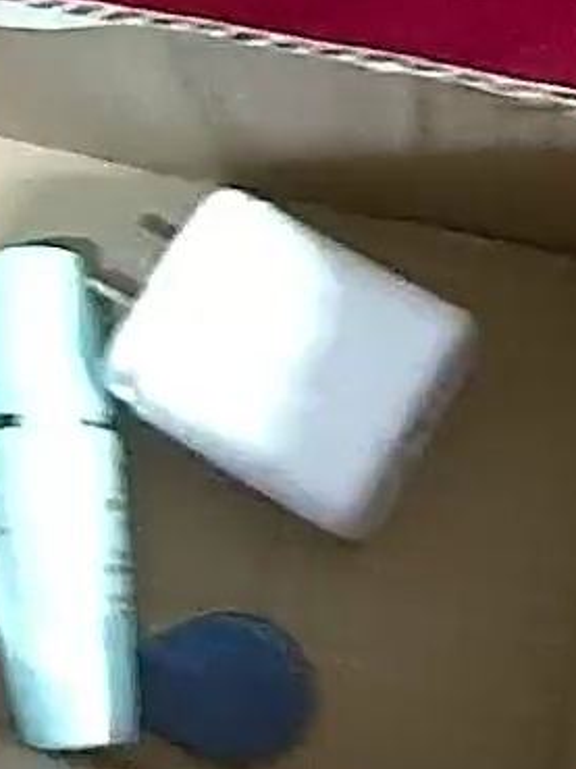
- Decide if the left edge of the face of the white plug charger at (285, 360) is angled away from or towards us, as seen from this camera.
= away from us
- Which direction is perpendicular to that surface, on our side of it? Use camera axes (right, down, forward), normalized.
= x=-0.21, y=-0.14, z=-0.97
